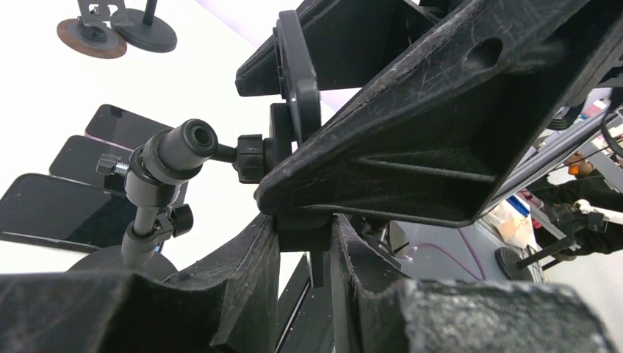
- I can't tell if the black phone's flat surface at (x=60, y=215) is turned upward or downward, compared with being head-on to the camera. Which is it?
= up
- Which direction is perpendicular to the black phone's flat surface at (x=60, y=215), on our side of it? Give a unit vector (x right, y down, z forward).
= (0.51, -0.60, -0.62)
